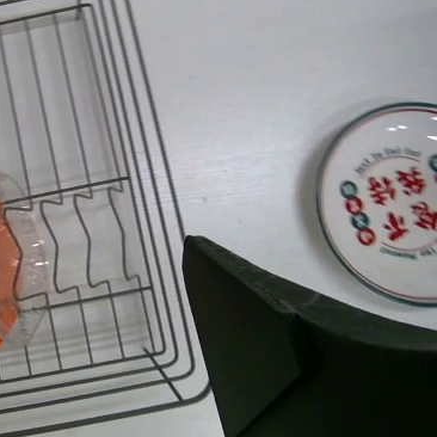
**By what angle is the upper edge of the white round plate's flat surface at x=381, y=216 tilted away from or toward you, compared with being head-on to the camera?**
6° away

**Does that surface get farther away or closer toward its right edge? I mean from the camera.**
farther away

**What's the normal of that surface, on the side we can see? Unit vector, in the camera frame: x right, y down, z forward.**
(0.28, -0.08, -0.96)

